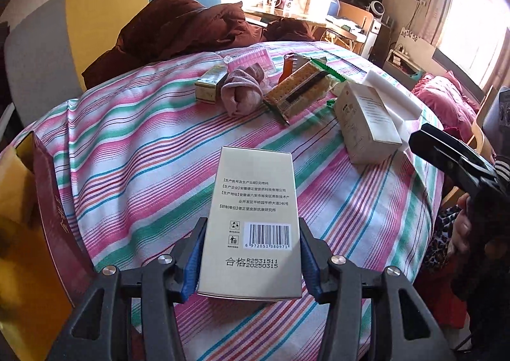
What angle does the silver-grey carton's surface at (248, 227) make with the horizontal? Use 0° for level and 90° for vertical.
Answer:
6 degrees.
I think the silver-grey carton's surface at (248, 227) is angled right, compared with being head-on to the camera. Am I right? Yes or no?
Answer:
Yes.
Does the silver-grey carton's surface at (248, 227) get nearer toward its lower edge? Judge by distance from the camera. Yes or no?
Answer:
Yes.
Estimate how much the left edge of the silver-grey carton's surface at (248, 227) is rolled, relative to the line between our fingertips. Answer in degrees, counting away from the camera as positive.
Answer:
-8
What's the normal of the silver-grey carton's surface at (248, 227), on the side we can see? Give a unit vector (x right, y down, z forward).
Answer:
[0.17, -0.64, -0.75]
